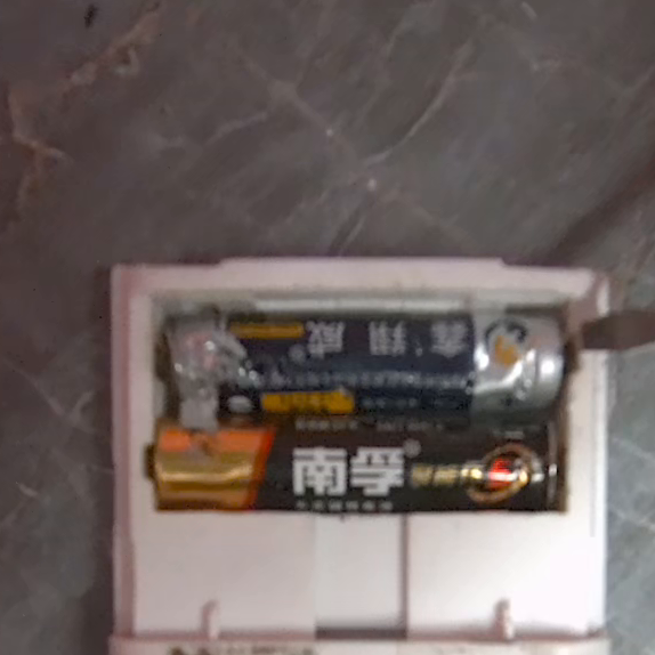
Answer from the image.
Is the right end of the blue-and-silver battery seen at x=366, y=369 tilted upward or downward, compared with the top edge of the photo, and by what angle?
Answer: 0 degrees
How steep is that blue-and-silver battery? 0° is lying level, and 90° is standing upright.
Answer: 1 degree
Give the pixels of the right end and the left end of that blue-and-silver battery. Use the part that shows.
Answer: x=567, y=369 and x=166, y=369
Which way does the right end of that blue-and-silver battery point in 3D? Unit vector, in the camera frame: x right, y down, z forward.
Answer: (1.00, -0.01, -0.01)
